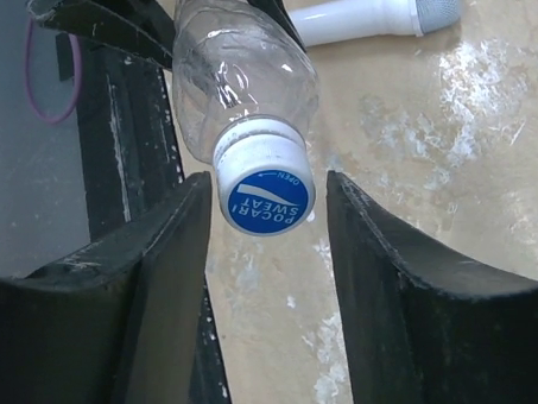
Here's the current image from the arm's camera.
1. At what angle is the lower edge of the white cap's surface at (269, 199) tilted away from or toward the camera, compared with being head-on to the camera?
away from the camera by 37 degrees
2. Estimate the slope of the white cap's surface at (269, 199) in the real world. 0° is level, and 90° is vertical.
52 degrees
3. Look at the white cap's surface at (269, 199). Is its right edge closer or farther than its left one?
farther
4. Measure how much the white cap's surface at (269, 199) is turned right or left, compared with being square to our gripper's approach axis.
right by 8 degrees
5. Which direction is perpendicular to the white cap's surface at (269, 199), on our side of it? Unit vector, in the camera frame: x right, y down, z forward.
[0.12, 0.60, -0.79]
